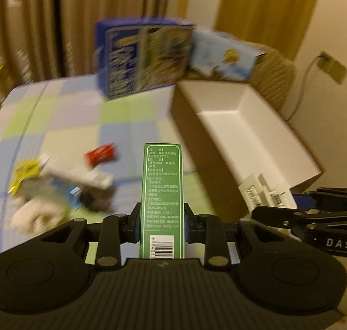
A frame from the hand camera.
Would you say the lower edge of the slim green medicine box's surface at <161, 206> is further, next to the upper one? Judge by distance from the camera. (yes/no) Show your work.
Normal (right, down, forward): x=0.09, y=-0.42, z=-0.90
Result: no
